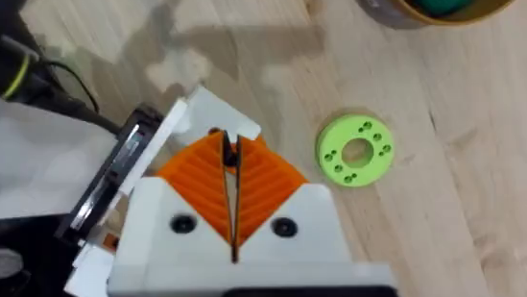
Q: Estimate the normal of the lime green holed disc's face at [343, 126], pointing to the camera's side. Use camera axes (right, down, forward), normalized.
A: [0.10, 0.32, -0.94]
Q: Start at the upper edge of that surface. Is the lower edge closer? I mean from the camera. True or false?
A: False
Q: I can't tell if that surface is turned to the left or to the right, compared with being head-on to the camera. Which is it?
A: Right
